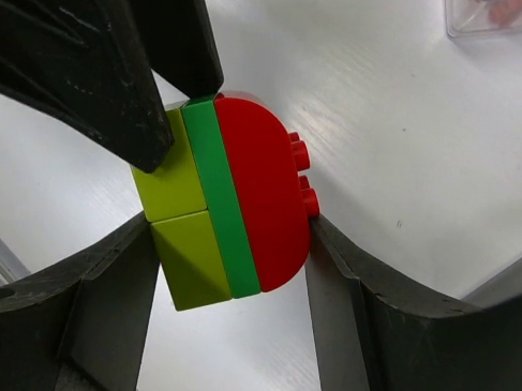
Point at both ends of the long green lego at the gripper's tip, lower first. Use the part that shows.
<248, 296> and <195, 100>

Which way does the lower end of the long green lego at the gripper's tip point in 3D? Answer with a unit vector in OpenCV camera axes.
x=0.24, y=0.94, z=0.26

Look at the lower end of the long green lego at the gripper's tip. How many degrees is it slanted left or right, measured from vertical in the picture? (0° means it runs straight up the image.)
Right by 15°

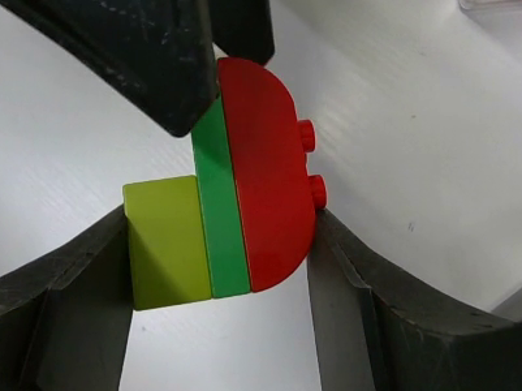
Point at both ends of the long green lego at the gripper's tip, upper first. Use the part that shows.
<205, 100> and <231, 295>

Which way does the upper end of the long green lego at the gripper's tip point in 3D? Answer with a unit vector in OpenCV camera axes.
x=-0.15, y=-0.97, z=0.17

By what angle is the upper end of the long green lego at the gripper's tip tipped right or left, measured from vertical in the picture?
Left by 8°

